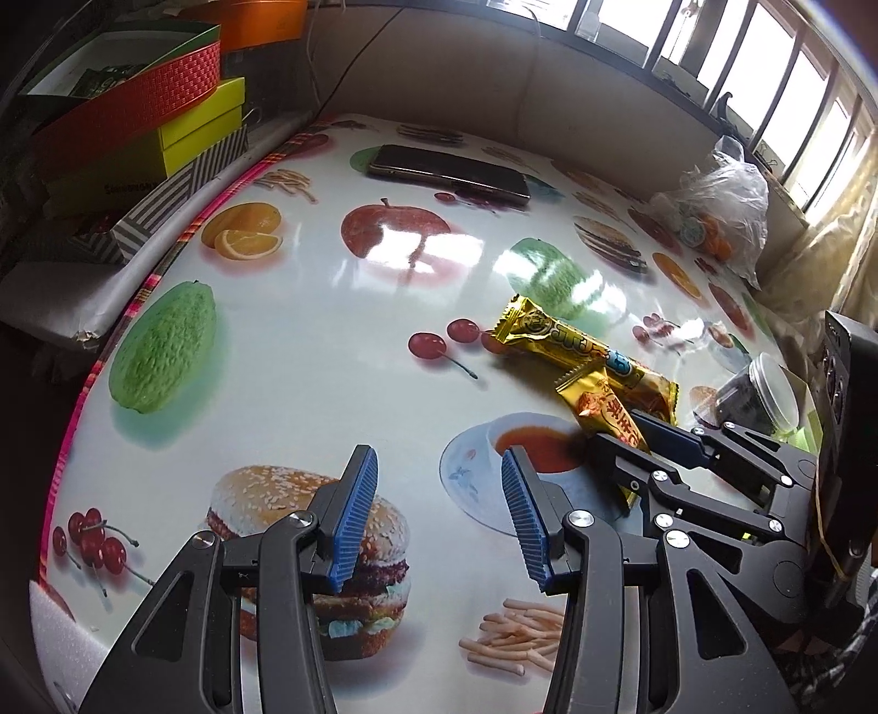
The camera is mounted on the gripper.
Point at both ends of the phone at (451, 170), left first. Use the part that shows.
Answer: (369, 156) and (531, 192)
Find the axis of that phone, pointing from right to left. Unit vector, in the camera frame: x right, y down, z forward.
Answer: [-0.98, -0.19, -0.10]
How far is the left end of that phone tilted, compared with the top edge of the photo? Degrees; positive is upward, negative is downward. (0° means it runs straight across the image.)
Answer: 12
